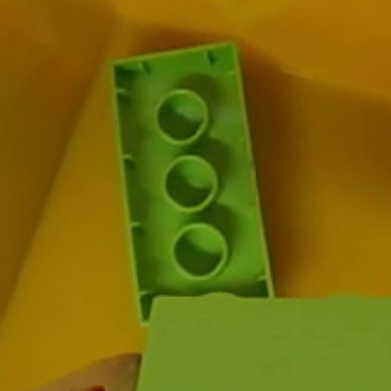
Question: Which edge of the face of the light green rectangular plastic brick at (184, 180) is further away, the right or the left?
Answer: Left.

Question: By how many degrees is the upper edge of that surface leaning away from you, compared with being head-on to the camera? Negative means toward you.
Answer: 7

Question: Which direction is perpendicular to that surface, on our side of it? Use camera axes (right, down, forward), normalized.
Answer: (-0.19, -0.10, -0.98)

